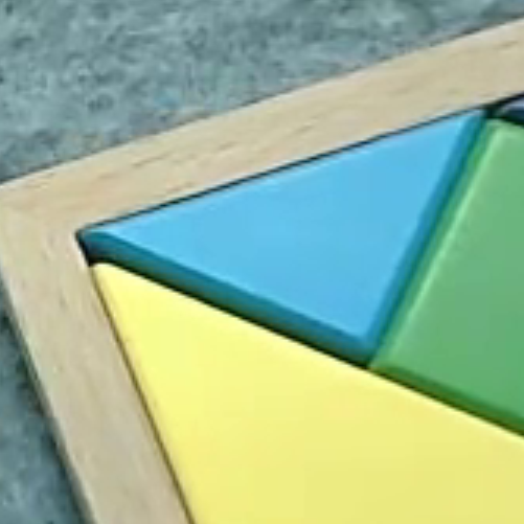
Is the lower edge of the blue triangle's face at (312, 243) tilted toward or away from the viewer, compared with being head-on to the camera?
Toward
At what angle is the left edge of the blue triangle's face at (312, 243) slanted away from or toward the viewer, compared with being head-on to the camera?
6 degrees toward
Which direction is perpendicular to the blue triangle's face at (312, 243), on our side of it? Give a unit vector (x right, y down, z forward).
[0.07, -0.42, -0.91]
